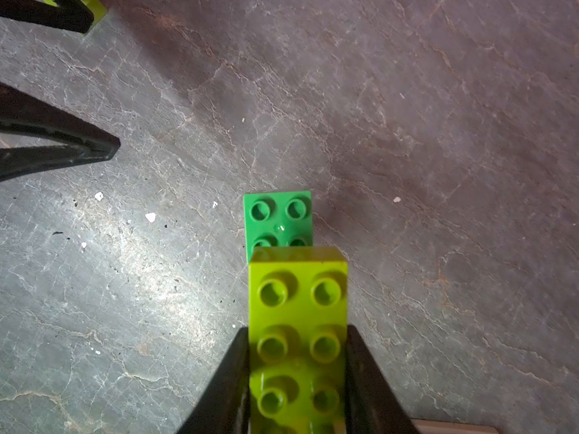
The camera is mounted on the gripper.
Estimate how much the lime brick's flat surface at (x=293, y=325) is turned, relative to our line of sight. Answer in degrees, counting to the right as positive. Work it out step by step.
Normal (right, down, forward): [0.05, 0.11, -0.99]
Result: 4
